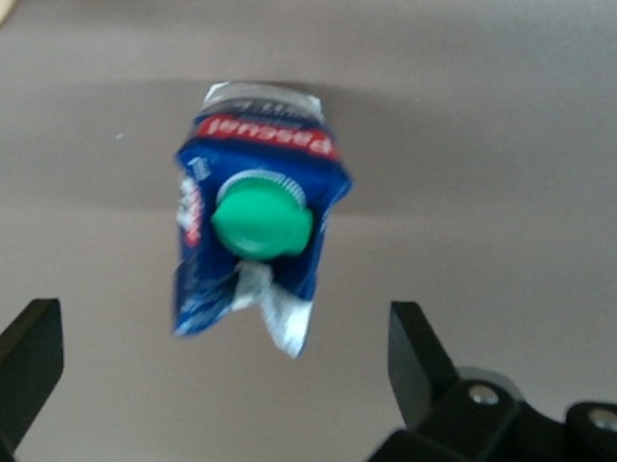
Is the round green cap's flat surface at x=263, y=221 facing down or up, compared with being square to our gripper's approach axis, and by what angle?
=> down by 10°
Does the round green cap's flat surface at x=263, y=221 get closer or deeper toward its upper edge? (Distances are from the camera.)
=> closer
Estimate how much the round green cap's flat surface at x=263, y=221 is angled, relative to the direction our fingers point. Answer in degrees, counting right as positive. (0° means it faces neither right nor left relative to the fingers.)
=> -1
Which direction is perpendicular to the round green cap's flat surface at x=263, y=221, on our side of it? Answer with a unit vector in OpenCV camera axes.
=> x=0.07, y=0.43, z=-0.90
